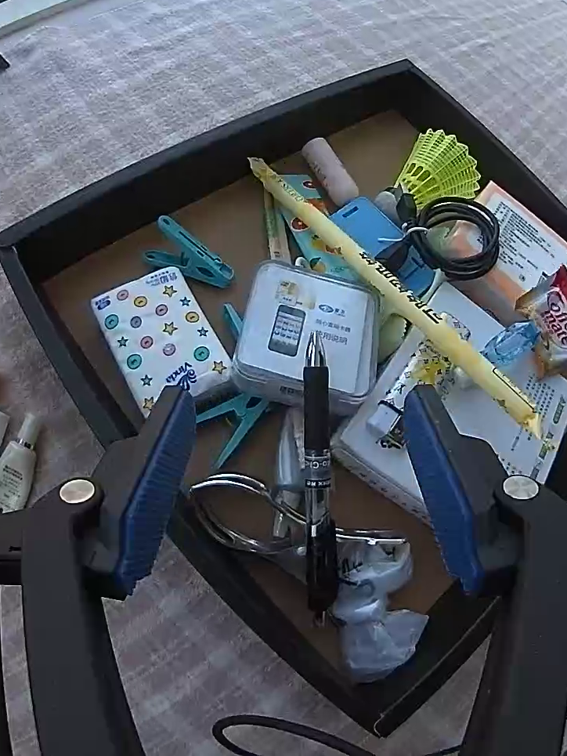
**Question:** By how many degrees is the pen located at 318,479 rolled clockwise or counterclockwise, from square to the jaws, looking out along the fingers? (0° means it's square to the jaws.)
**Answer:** 3° counterclockwise.

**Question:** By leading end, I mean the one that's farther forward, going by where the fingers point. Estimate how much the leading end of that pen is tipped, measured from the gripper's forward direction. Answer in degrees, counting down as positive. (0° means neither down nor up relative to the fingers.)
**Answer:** -64

